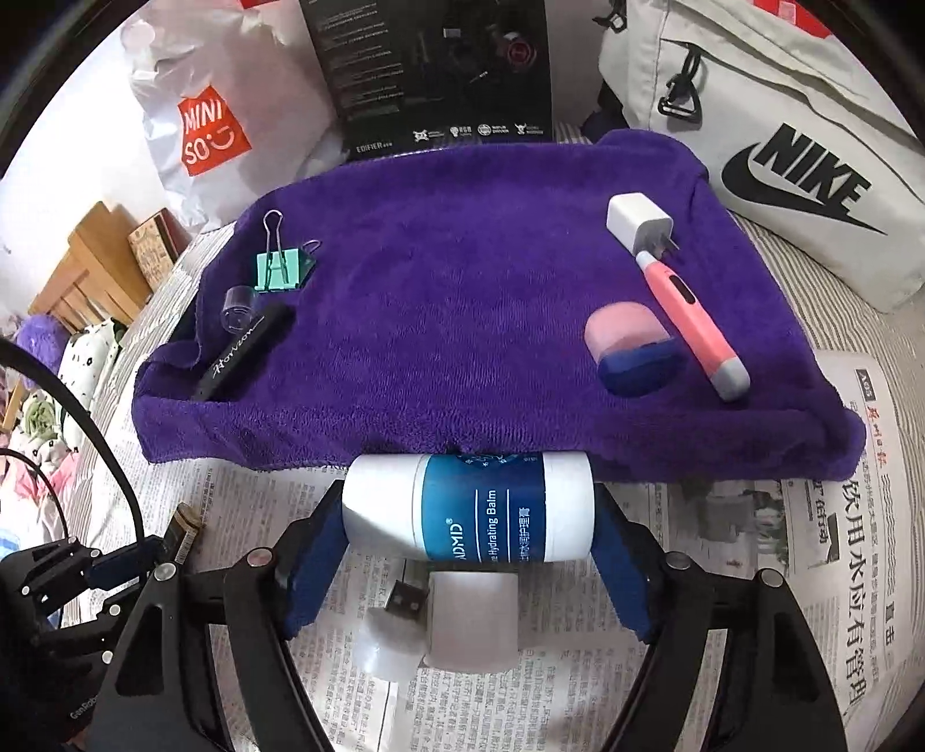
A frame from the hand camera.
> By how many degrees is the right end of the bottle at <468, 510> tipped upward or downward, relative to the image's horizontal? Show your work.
Ends: right <594, 504>; left <342, 507>
Result: Up by 1°
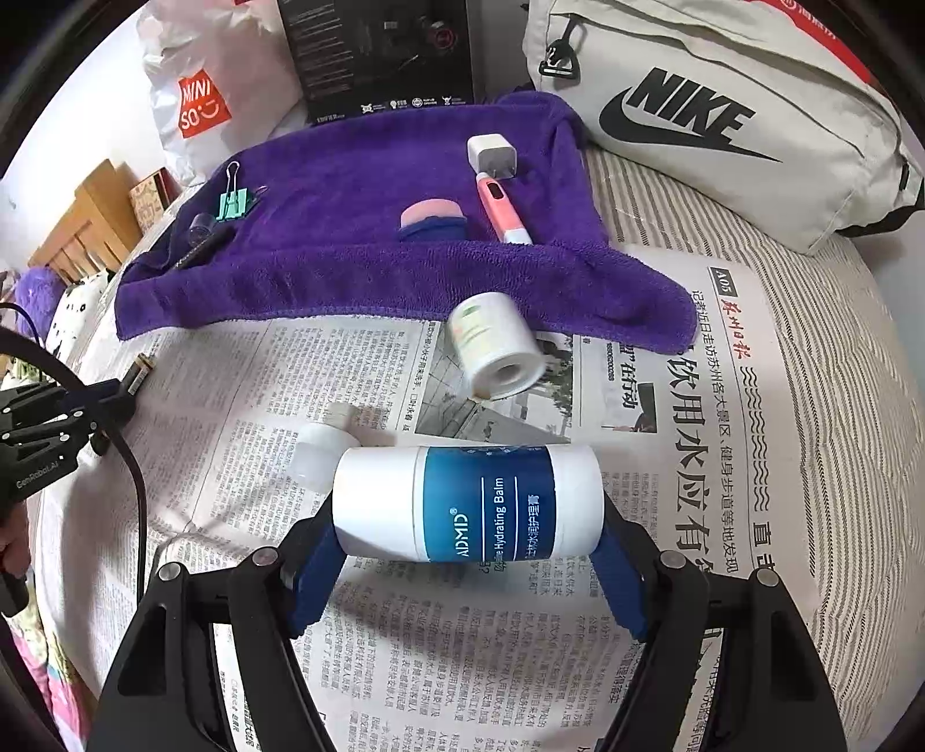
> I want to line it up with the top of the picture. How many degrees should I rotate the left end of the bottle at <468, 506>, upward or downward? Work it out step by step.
Ends: left <332, 502>; right <604, 500>
Result: 0°
